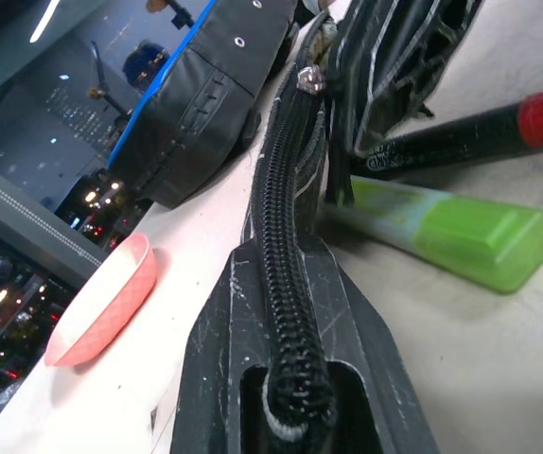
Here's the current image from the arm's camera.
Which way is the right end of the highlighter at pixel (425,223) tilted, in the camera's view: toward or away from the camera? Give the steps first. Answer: Ends: right (541,265); left (331,189)
Axis, left to right (right, down, forward): x=0.34, y=0.27, z=-0.90
Result: Toward the camera
